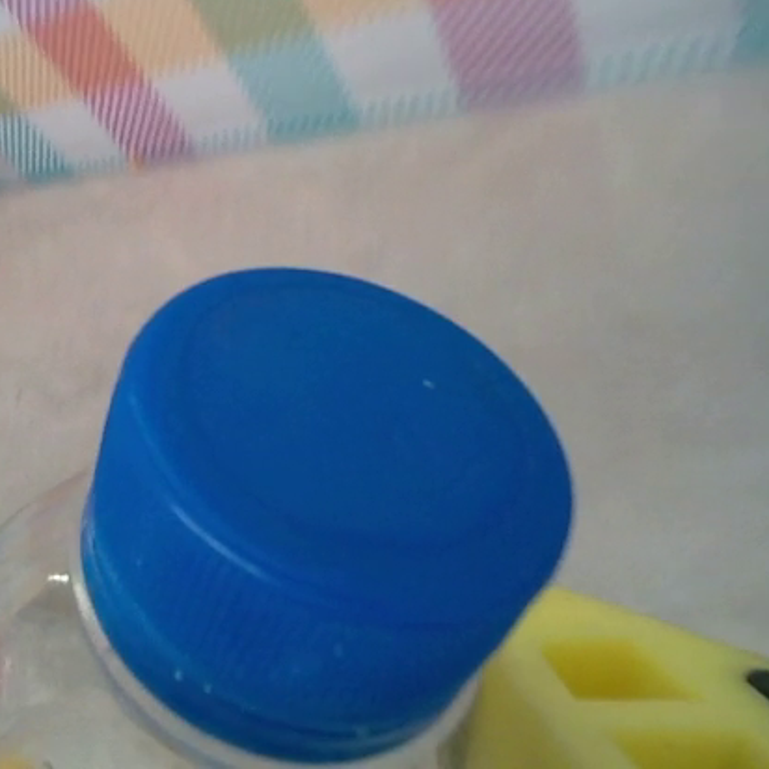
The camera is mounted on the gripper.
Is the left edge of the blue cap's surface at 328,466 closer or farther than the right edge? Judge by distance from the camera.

Closer.

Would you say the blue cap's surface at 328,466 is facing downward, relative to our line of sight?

No.

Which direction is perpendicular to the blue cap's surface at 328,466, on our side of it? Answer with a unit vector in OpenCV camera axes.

(0.31, -0.63, -0.71)

